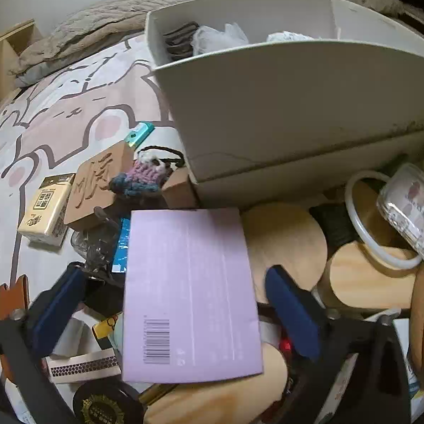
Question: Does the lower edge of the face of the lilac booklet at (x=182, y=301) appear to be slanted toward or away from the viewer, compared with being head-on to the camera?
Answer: Toward.

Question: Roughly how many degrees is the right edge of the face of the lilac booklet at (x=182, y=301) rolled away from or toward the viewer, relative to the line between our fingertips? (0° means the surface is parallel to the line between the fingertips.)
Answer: 3° toward.

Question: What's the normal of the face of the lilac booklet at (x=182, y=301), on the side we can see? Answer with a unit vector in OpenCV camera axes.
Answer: [0.11, -0.57, -0.82]

